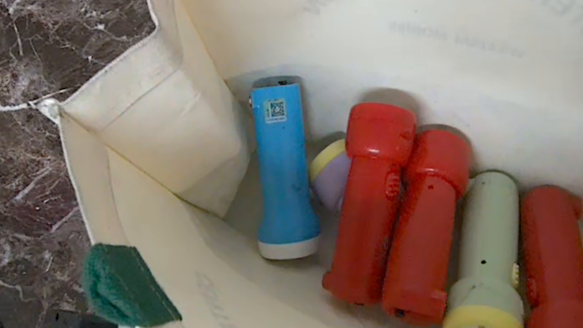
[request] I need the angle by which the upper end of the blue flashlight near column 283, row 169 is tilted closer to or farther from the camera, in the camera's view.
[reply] Closer to the camera by 6 degrees
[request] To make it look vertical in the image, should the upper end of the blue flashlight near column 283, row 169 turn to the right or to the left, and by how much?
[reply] Turn it to the right by 4 degrees
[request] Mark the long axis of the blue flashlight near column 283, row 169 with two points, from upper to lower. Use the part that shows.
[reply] column 277, row 78 and column 289, row 260
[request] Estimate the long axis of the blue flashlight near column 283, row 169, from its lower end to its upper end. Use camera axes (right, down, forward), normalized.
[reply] [-0.07, -0.99, -0.10]
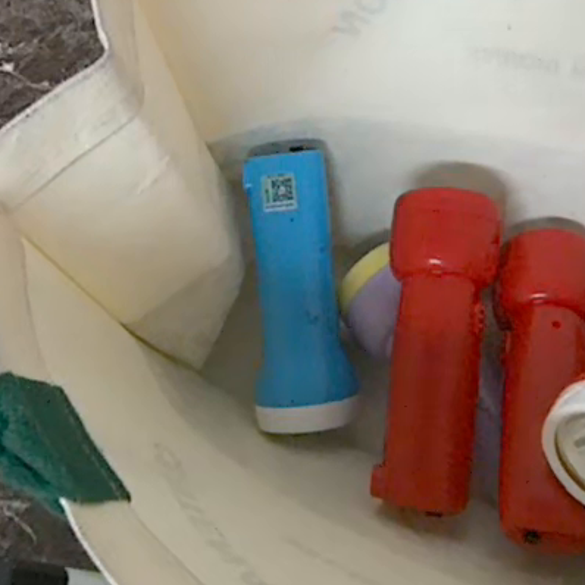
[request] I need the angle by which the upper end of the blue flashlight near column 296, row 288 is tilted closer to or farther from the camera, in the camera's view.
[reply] 0 degrees
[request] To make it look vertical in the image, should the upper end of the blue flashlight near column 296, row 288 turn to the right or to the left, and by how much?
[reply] Turn it to the right by 7 degrees
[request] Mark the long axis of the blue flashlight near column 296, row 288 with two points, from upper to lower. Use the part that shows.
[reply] column 279, row 144 and column 313, row 432
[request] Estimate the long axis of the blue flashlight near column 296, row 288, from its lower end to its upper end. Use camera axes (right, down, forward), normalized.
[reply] [-0.12, -0.99, 0.00]
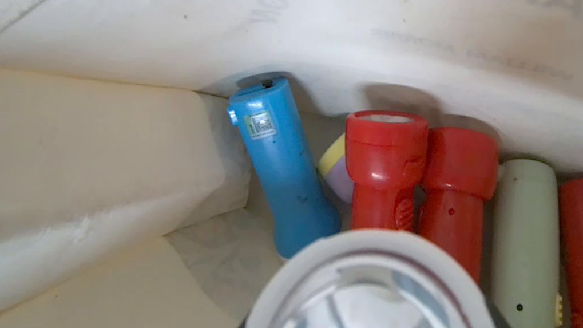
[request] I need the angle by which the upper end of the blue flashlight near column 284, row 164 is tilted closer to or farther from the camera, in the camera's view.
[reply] Closer to the camera by 24 degrees
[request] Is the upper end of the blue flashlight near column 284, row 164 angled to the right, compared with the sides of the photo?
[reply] No
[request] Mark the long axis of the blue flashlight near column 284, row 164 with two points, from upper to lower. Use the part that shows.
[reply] column 255, row 83 and column 313, row 246
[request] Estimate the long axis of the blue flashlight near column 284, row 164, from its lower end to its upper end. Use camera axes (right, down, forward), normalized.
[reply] [-0.33, -0.86, -0.39]
